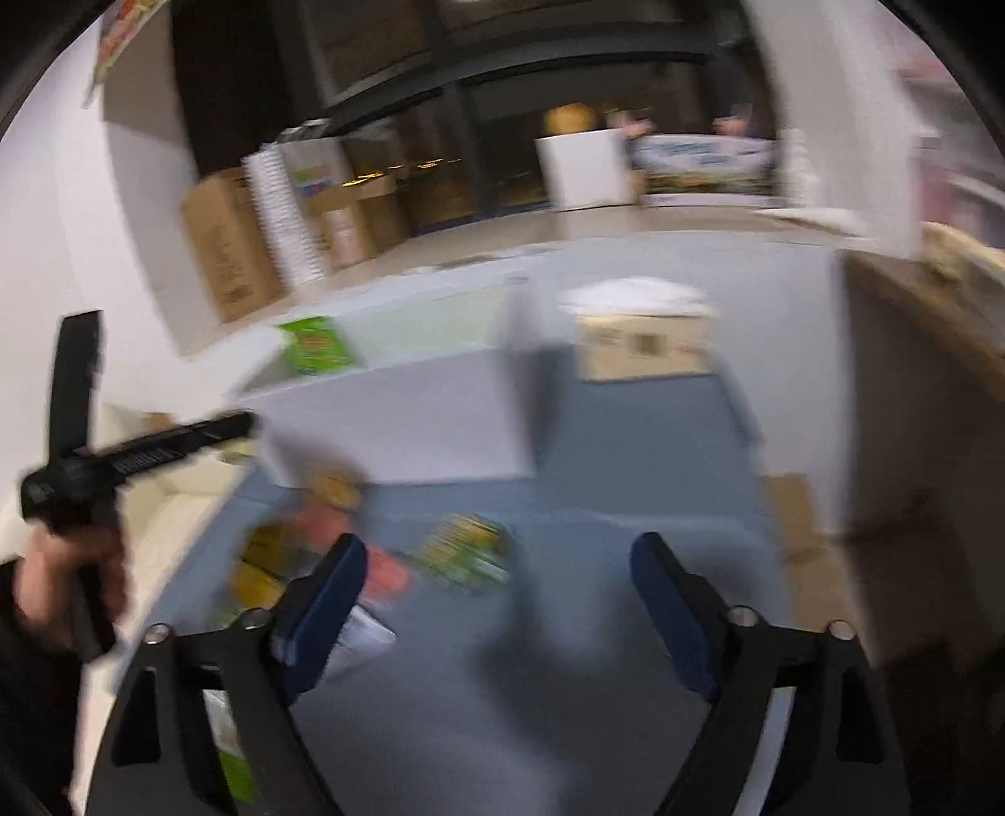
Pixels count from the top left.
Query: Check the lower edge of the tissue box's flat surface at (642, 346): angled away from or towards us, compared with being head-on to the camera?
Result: away
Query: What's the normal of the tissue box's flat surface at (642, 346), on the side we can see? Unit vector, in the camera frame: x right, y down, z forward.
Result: x=-0.17, y=0.60, z=-0.79
